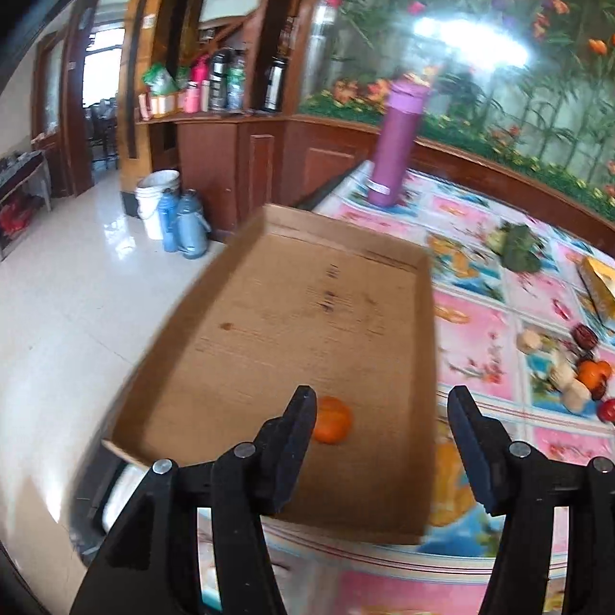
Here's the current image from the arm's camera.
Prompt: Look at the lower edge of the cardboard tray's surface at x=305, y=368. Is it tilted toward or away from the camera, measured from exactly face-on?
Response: toward

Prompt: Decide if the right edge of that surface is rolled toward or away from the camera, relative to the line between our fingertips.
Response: away

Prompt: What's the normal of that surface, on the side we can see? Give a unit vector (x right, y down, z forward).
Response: x=0.08, y=-0.68, z=-0.73

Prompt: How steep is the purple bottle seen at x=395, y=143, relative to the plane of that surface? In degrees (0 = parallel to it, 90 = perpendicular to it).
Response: 87 degrees

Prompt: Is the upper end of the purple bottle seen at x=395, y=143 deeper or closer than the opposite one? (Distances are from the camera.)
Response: closer

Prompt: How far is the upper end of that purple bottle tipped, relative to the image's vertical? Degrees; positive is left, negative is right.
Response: -15

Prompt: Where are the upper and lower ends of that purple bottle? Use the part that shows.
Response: x=412, y=82 and x=379, y=206

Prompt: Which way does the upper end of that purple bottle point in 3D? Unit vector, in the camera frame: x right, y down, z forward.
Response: x=0.04, y=-0.70, z=-0.71

